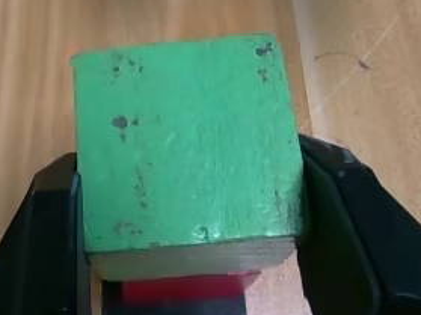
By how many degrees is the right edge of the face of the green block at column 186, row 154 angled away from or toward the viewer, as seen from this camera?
Away from the viewer by 2°.
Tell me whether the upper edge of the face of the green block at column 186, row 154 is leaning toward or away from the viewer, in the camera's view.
Away from the viewer.
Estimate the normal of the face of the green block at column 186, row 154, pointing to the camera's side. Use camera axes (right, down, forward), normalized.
x=0.07, y=-0.31, z=-0.95
